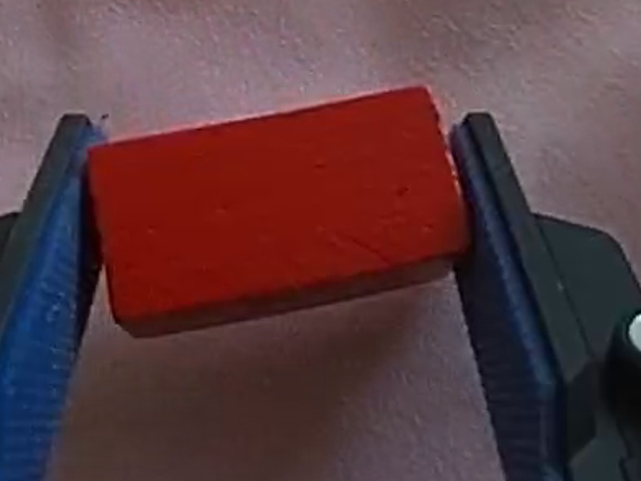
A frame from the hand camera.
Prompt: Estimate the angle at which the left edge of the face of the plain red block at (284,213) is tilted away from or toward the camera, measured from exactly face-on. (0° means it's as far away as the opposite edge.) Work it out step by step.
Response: Normal (right, down, forward): x=0.03, y=-0.14, z=-0.99
Result: 0°

